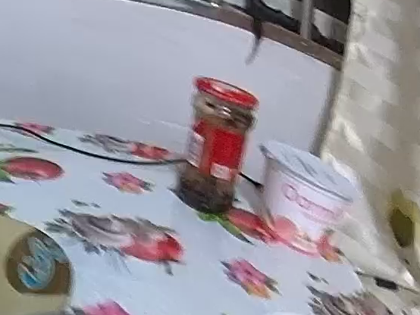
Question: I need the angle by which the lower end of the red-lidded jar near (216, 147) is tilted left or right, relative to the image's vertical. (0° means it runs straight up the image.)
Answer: left by 11 degrees

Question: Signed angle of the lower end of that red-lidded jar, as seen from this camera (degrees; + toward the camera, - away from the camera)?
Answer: -17

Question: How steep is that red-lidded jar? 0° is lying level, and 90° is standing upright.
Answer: 88 degrees

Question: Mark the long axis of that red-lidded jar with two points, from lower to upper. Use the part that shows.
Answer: (201, 211) and (226, 82)

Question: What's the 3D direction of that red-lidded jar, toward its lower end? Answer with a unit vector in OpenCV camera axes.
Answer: [-0.26, 0.92, 0.31]

